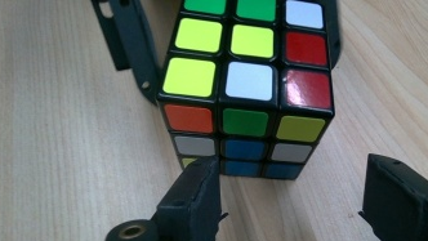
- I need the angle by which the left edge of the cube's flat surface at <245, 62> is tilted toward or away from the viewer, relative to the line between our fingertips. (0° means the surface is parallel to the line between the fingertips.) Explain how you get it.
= Normal (right, down, forward): [-0.03, -0.51, -0.86]
Line between the fingertips: [0.98, -0.01, -0.19]
Result: 7 deg toward
